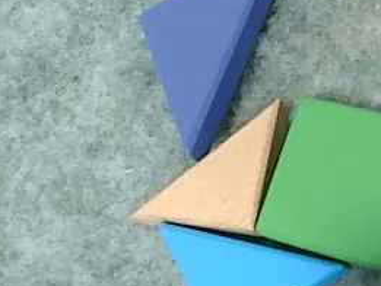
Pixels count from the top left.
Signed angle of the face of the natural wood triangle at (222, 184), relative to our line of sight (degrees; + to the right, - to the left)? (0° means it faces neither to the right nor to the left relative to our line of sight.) -34
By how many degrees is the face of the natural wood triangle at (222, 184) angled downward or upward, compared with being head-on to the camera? Up by 22 degrees
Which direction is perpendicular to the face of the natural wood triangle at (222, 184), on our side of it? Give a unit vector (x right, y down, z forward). (-0.56, -0.37, -0.74)
